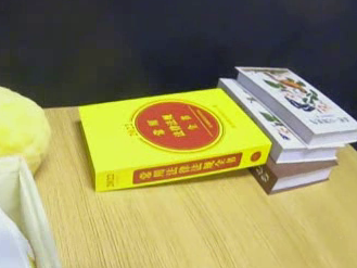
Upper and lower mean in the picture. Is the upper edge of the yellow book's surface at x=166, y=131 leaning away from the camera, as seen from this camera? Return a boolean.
true

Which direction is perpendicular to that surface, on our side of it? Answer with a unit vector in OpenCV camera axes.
x=0.10, y=-0.77, z=-0.63

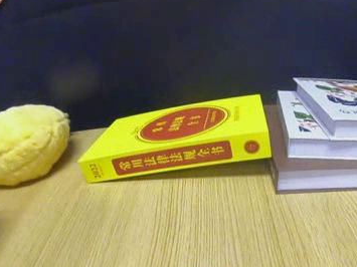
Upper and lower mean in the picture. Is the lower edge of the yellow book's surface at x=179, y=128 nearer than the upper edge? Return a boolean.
true

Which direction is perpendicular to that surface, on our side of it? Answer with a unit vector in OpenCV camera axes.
x=-0.25, y=-0.89, z=-0.39

